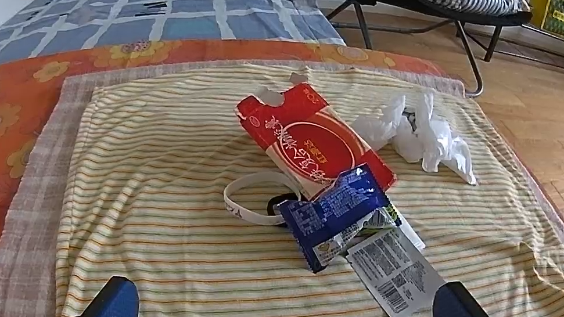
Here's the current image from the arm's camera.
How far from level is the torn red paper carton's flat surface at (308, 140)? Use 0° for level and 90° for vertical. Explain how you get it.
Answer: Normal (right, down, forward): [0.11, -0.39, -0.92]
Up: [0.11, -0.72, -0.68]
Result: 24 deg.
